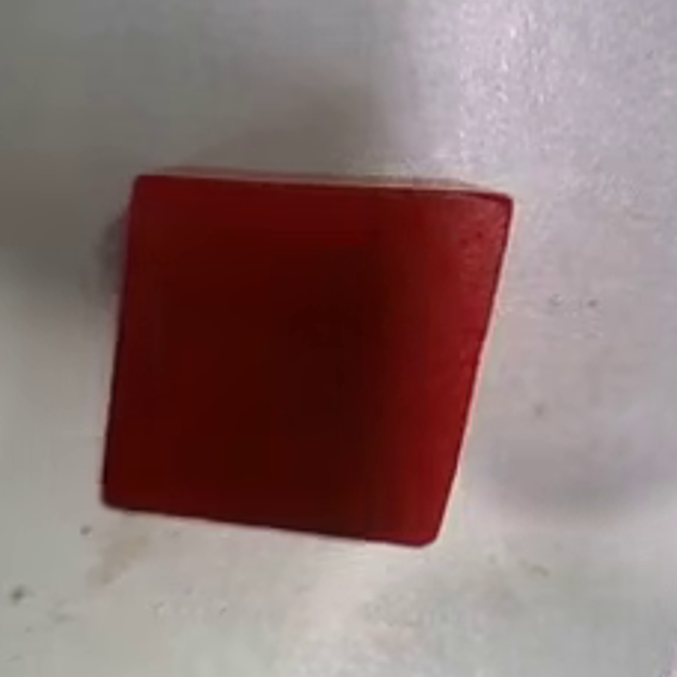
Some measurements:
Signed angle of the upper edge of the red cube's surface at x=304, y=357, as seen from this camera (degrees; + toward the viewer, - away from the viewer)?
5

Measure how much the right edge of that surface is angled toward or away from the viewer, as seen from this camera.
2° away from the viewer

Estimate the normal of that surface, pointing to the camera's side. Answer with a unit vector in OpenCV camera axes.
x=0.06, y=0.08, z=-0.99

